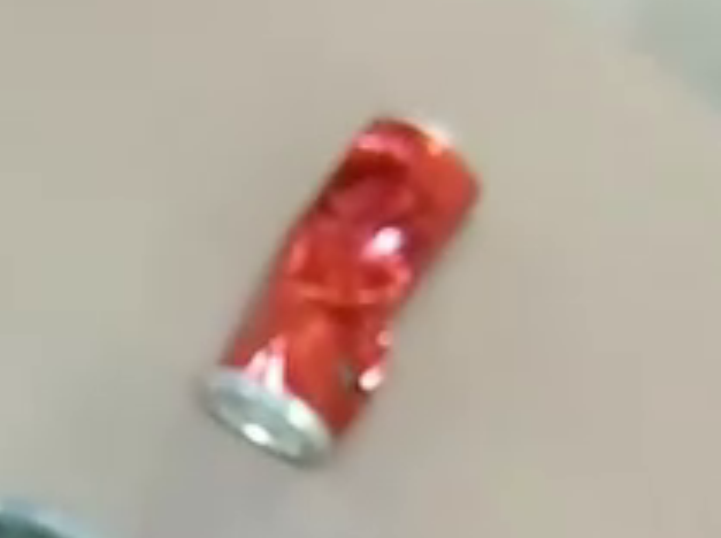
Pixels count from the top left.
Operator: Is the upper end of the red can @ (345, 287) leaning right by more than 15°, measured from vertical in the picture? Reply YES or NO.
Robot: YES
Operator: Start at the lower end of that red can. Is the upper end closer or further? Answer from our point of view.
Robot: further
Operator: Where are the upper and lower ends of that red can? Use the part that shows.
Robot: (435, 129) and (252, 442)
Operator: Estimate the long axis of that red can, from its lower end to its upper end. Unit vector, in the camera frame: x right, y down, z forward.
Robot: x=0.49, y=-0.80, z=0.35
